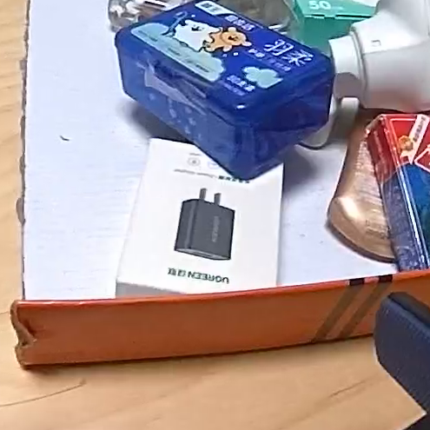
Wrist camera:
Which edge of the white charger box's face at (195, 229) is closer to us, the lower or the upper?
the lower edge
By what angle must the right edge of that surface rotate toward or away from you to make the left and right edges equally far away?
turn it 10° toward me
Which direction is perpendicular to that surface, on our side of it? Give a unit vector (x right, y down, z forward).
(0.16, -0.64, -0.76)
